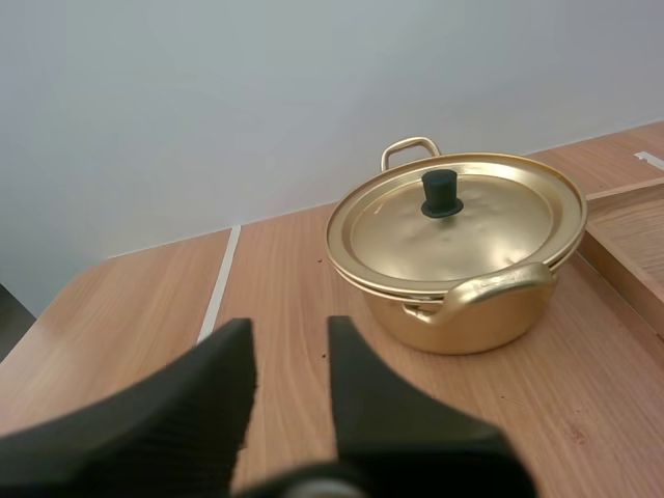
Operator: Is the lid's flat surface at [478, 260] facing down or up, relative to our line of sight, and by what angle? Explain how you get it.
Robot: Normal (right, down, forward): (-0.27, -0.79, -0.55)
Result: 51 degrees up
